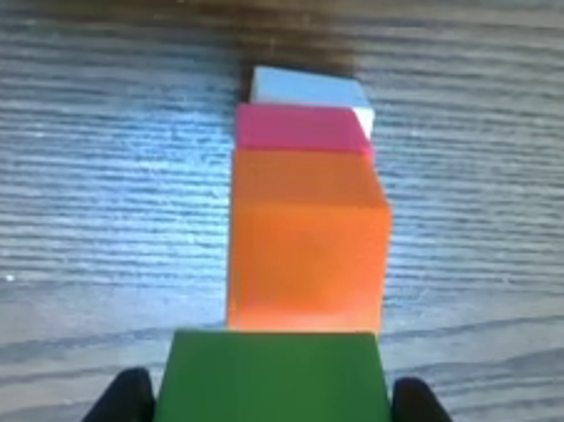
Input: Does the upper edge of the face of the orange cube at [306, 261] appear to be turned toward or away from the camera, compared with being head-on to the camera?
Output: toward
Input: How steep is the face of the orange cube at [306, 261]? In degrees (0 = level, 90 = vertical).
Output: 11°
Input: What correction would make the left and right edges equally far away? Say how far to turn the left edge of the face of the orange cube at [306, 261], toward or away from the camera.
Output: turn it 5° away from the camera
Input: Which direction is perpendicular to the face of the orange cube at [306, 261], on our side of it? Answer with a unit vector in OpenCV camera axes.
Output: (0.06, 0.20, -0.98)
